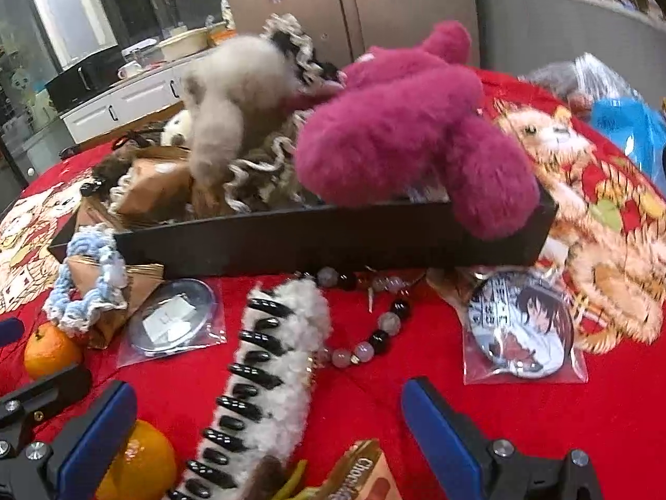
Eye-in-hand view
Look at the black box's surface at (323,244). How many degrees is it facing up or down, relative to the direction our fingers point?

down by 36°

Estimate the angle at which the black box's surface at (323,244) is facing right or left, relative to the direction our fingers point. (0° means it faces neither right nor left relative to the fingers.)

left by 12°

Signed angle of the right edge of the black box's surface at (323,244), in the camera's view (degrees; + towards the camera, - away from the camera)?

4

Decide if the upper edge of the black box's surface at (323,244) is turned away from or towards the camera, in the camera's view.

towards

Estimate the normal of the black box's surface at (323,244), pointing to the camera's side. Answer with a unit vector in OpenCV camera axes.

x=-0.04, y=0.69, z=-0.72

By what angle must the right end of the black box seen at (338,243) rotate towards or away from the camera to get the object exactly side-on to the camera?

turn it away from the camera by 4°

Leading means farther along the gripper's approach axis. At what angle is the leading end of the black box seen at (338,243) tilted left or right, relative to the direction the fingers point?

left by 75°

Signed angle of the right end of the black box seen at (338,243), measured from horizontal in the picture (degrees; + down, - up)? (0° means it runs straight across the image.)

-1

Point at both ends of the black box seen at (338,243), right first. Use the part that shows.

(557,248) and (115,252)

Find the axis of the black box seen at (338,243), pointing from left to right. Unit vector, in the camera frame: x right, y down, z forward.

x=1.00, y=-0.01, z=-0.06

